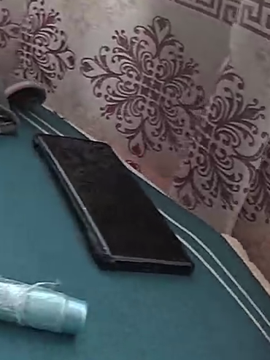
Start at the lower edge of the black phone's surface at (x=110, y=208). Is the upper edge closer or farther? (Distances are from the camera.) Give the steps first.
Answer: Normal (right, down, forward): x=0.36, y=-0.83, z=-0.41
Result: Farther
